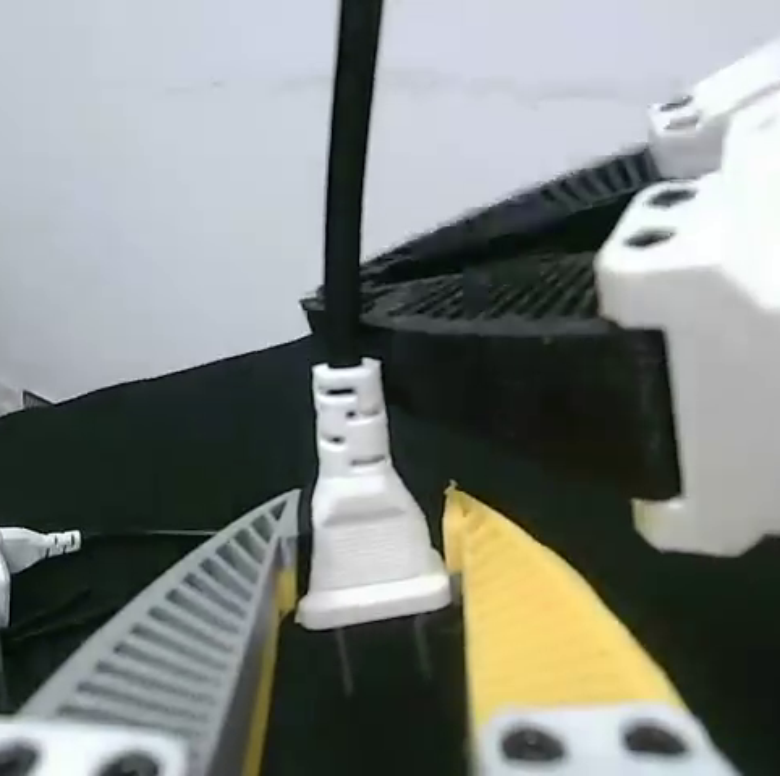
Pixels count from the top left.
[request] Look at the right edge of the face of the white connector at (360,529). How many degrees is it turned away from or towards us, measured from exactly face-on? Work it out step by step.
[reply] Normal (right, down, forward): x=0.13, y=0.09, z=-0.99
Result: 5° away
